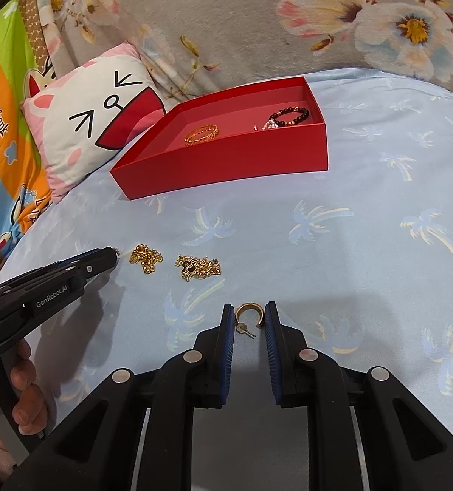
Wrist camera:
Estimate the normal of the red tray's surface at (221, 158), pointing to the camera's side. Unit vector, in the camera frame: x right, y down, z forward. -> x=-0.18, y=0.78, z=-0.60
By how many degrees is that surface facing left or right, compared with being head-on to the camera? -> Left by 14°.
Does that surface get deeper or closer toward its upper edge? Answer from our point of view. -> Closer.
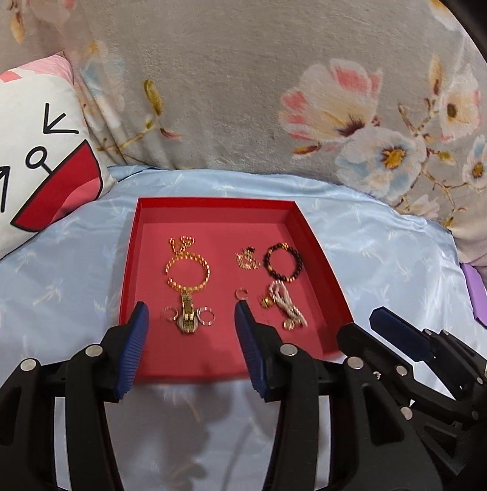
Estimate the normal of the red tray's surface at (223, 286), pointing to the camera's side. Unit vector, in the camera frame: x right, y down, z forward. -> x=0.21, y=-0.67, z=-0.71
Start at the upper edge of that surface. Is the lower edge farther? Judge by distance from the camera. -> No.
